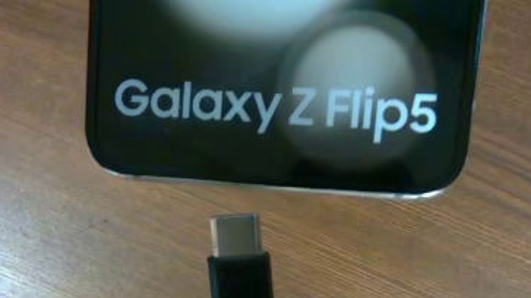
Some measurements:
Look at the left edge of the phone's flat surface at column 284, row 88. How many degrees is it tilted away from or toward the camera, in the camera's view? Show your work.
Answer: Normal (right, down, forward): [-0.11, -0.08, -0.99]
Result: away from the camera by 4°
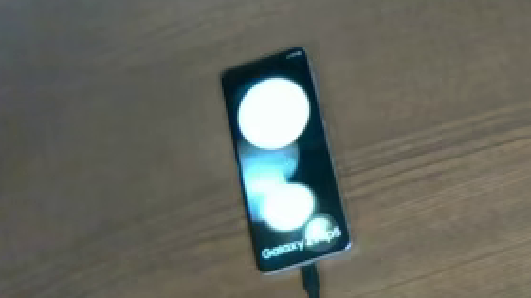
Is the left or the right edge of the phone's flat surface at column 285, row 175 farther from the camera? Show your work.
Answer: Normal (right, down, forward): [-0.42, -0.28, -0.87]
Result: the left edge
